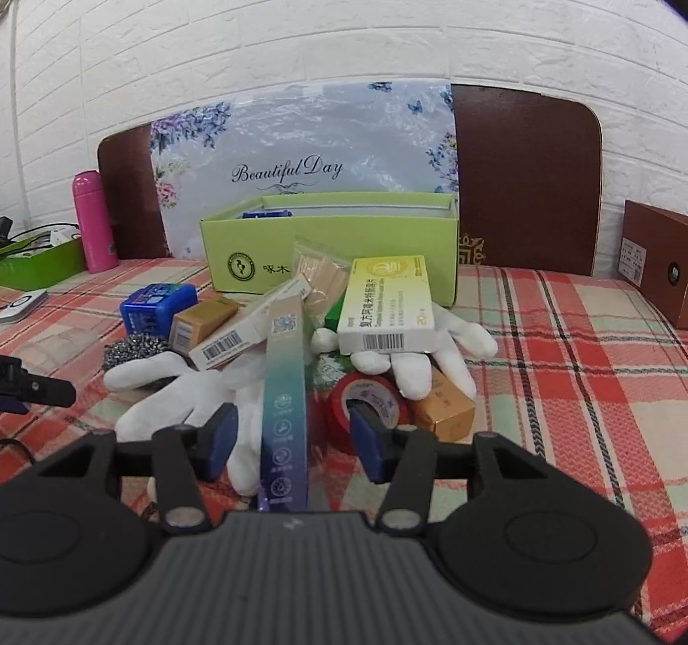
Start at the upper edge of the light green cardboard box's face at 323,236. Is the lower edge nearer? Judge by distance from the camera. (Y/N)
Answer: N
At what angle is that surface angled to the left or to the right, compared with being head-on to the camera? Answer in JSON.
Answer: {"direction": "left", "degrees": 19}
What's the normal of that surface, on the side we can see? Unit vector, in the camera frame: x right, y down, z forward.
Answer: [-0.26, 0.49, -0.83]
